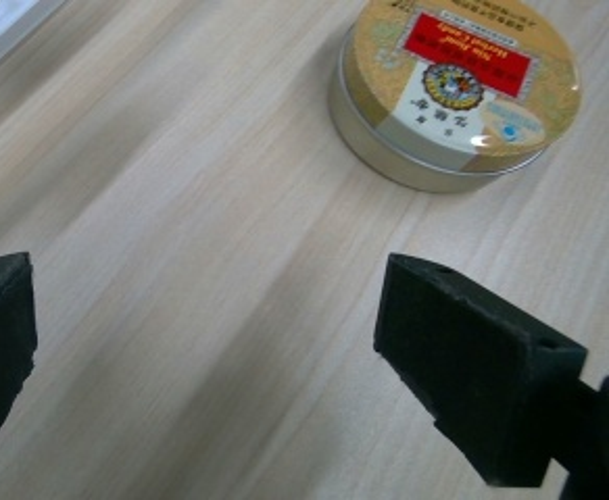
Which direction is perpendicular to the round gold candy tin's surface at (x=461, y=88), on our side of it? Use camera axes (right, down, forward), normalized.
(0.30, -0.35, -0.89)

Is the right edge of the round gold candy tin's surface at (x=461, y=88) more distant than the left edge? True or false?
true

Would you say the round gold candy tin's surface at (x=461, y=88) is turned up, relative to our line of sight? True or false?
true

